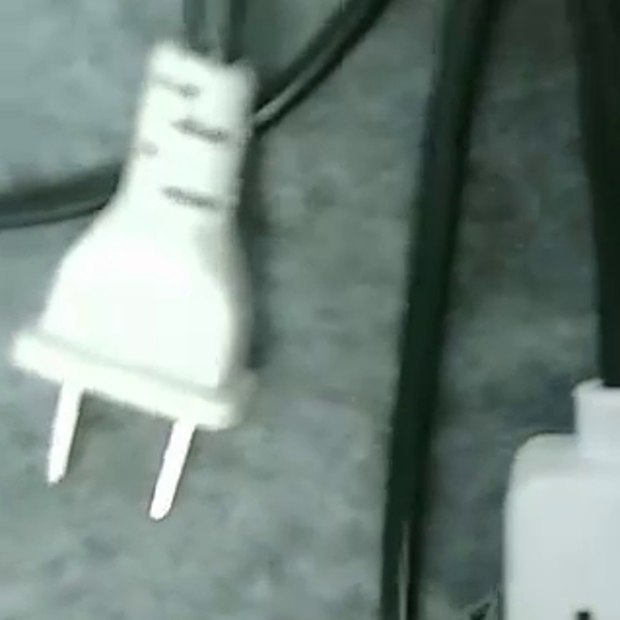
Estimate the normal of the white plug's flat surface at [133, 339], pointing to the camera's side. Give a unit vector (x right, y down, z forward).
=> x=-0.23, y=0.14, z=-0.96
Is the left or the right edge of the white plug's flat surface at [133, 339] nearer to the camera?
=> Right
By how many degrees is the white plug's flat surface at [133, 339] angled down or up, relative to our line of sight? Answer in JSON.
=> {"direction": "down", "degrees": 11}
